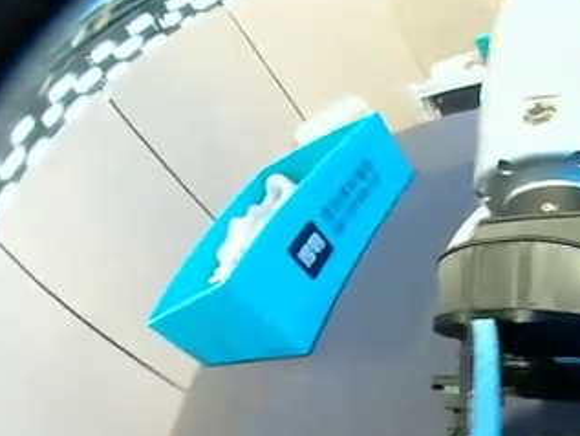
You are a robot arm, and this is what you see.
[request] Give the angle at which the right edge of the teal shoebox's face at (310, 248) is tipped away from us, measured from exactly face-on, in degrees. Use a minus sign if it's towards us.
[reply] 41
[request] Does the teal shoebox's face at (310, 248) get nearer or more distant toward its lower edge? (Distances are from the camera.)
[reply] Nearer
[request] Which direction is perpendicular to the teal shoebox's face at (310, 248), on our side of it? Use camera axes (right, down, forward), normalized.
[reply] x=0.61, y=-0.24, z=-0.76
